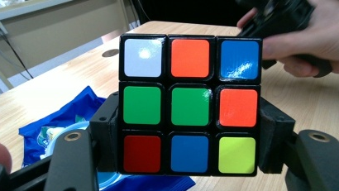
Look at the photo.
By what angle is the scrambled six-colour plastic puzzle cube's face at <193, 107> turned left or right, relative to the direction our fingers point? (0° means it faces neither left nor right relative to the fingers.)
3 degrees left
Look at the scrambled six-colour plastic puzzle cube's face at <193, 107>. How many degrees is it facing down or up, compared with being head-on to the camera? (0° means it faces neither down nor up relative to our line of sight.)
4 degrees down
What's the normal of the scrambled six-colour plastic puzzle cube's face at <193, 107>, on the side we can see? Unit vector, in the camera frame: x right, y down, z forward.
x=-0.01, y=0.01, z=-1.00
